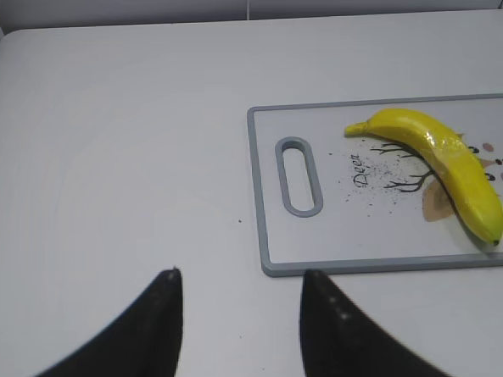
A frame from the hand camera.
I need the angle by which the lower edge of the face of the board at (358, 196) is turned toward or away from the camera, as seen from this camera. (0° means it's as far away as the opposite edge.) Toward the camera by 39°.
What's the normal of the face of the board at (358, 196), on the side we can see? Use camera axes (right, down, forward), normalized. (0.00, -0.64, -0.77)
